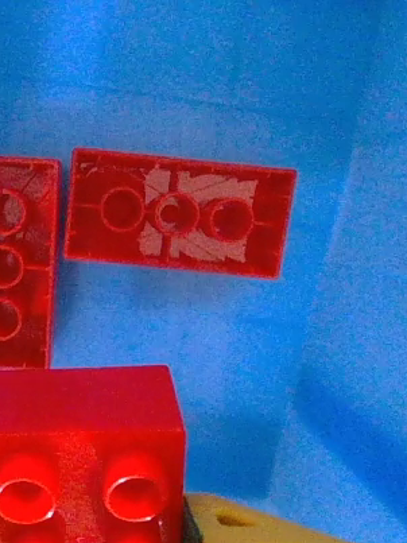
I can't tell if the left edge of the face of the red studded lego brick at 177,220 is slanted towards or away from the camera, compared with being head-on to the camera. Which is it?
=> towards
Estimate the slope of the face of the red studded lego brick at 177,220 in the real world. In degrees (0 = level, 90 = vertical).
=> 3°
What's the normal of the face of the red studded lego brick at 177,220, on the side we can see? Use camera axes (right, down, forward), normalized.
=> x=0.19, y=0.08, z=-0.98
